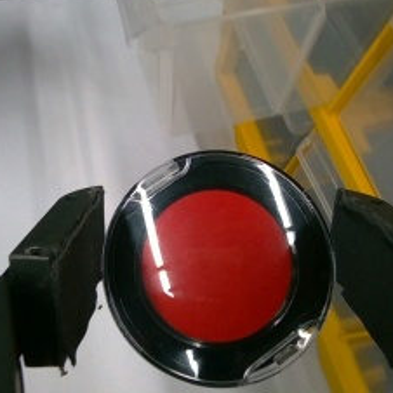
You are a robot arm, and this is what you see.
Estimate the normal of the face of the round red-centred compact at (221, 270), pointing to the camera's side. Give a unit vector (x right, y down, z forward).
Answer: [-0.01, -0.24, -0.97]
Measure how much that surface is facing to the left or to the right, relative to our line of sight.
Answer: To the right by 3 degrees
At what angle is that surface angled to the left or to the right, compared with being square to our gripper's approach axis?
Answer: To the left by 4 degrees
